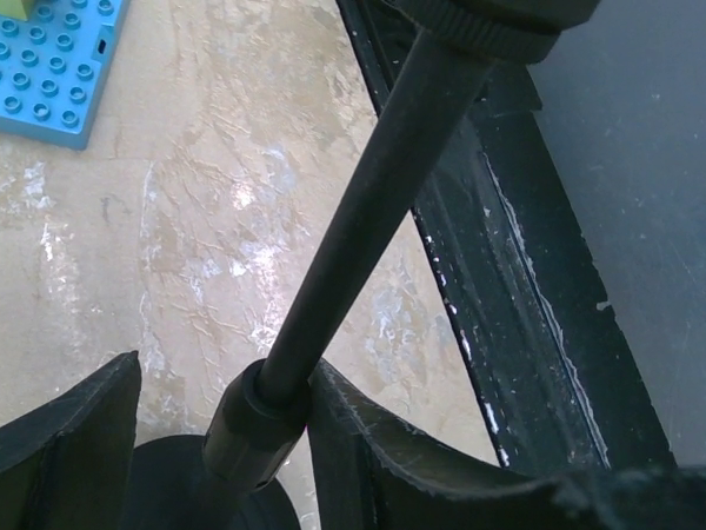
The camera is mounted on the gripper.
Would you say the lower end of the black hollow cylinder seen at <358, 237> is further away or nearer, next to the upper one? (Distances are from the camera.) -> Further away.
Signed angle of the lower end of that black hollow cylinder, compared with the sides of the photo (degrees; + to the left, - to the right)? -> 28
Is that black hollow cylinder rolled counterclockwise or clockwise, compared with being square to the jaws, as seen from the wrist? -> CW.
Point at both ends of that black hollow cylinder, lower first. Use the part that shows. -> <268, 404> and <460, 46>
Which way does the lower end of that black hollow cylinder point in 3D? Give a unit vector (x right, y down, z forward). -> x=-0.40, y=0.74, z=0.54
